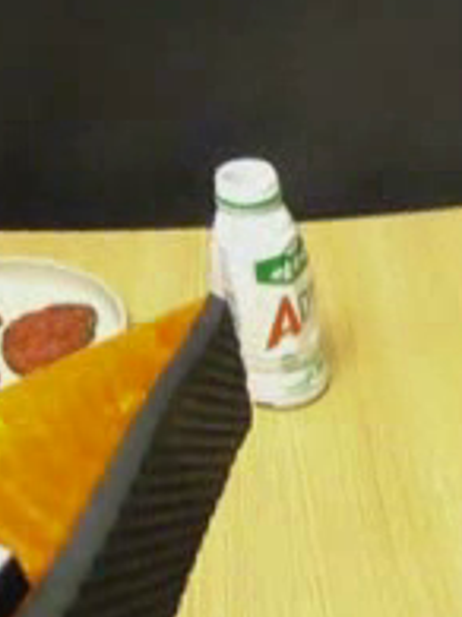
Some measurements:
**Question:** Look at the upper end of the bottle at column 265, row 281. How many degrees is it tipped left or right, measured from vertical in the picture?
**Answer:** Left by 14 degrees

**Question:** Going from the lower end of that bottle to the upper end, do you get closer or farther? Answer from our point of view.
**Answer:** Closer

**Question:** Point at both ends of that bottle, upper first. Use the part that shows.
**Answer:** column 237, row 159 and column 298, row 402

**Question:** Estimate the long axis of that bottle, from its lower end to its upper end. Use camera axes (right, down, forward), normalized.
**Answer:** (-0.18, -0.86, -0.48)

